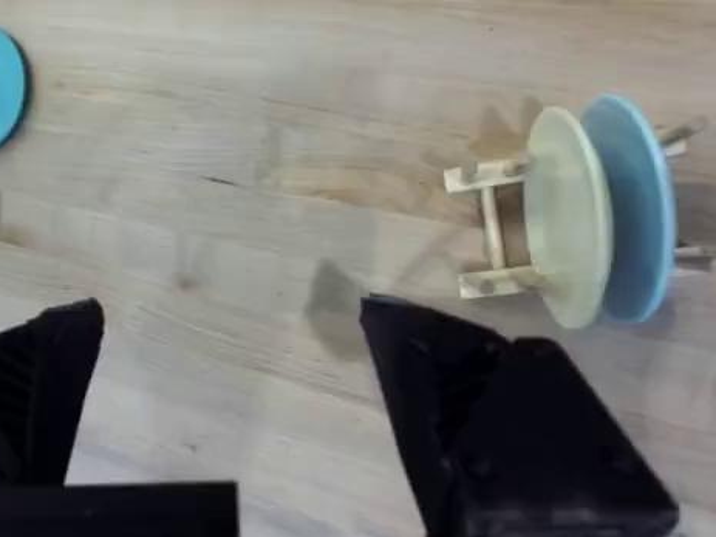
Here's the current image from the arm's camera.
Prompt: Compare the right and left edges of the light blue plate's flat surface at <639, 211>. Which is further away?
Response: The left edge.

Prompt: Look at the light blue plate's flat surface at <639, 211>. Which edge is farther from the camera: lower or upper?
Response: The lower edge.

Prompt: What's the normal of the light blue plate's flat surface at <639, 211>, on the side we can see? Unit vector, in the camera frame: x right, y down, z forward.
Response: [-0.99, 0.11, 0.01]

